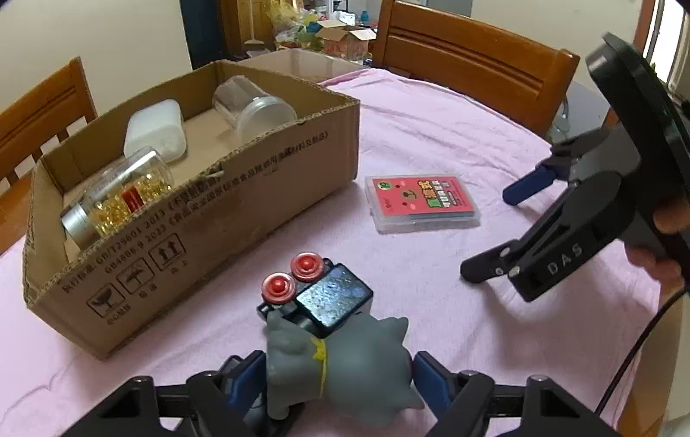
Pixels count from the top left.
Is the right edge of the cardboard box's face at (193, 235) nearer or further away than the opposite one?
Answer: further away
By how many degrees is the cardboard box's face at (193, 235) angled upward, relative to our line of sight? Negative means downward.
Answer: -34
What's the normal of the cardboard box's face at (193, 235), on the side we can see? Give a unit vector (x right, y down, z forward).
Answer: (0.71, 0.50, -0.50)
